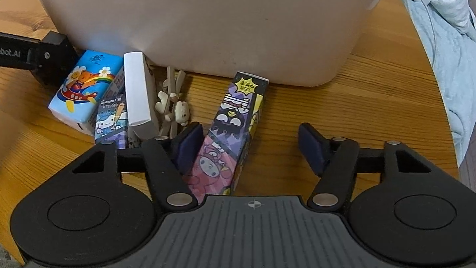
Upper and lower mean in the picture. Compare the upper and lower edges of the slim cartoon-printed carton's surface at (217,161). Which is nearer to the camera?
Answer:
the lower edge
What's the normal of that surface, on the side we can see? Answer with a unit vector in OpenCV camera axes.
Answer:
[0.01, -0.40, -0.92]
